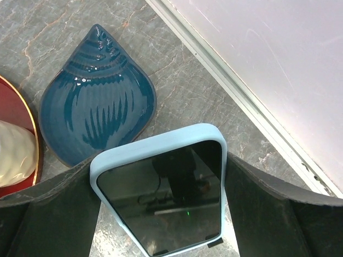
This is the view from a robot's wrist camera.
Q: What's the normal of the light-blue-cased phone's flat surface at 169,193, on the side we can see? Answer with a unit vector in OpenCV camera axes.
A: x=0.20, y=0.63, z=-0.75
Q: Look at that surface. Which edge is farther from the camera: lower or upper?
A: lower
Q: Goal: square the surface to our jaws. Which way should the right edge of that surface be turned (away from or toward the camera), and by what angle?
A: turn it toward the camera by 10 degrees
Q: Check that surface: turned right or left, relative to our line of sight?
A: right
